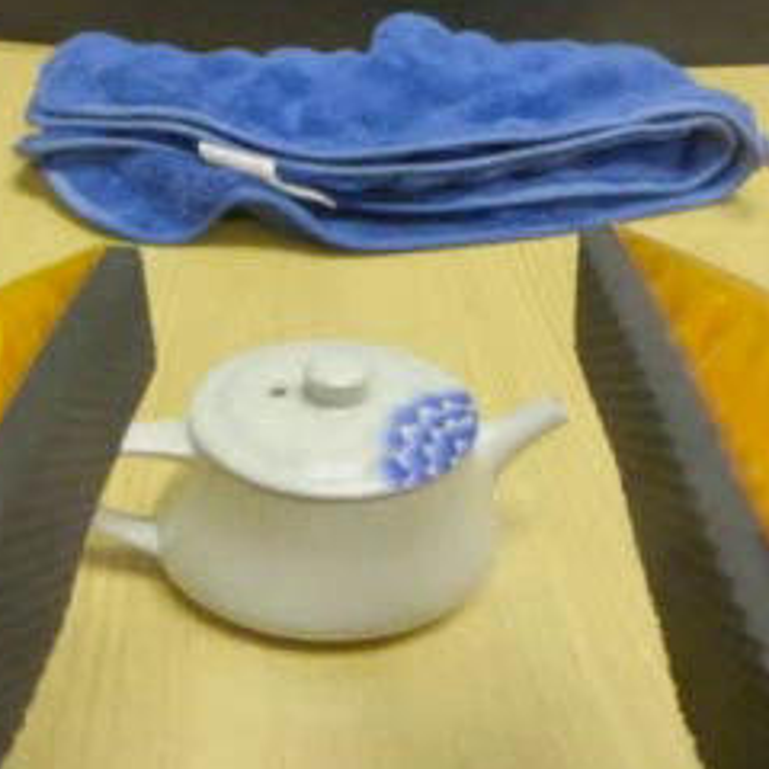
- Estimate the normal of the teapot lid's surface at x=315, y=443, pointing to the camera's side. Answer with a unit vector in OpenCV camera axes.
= x=0.05, y=-0.63, z=-0.77
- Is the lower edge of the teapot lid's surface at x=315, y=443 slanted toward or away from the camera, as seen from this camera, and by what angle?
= 35° toward the camera
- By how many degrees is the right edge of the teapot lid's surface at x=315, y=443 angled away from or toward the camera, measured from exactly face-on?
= 1° away from the camera
